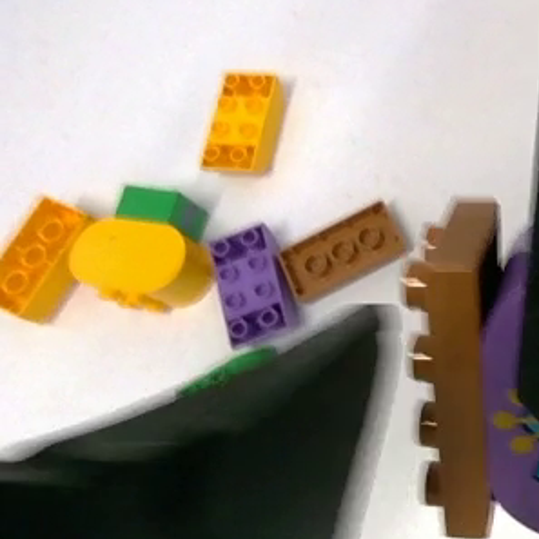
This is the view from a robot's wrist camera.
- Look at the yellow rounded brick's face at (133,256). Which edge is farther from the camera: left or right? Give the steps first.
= Normal (right, down, forward): x=-0.41, y=-0.30, z=-0.86
Result: Left
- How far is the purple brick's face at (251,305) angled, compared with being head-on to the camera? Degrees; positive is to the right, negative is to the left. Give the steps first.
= Normal (right, down, forward): x=-0.38, y=-0.32, z=-0.87
Result: -24
